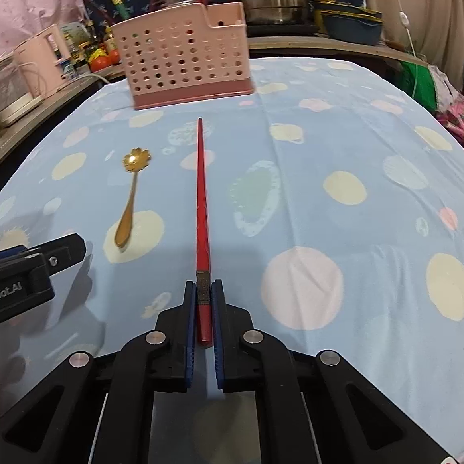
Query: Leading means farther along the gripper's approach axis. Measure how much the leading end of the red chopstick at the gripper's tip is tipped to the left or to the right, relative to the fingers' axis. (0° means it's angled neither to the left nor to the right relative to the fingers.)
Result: left by 2°
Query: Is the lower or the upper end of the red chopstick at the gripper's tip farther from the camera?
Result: upper
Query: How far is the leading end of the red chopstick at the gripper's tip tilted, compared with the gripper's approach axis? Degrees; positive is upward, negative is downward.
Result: 32
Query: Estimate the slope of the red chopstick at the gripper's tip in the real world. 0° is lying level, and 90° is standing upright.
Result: 3°
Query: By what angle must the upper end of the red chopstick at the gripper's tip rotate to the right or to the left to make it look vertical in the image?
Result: turn it right by 1°
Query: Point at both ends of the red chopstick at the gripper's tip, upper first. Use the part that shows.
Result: <199, 118> and <205, 347>
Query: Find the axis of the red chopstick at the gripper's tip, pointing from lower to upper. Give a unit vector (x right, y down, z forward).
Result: (-0.10, -0.74, 0.67)
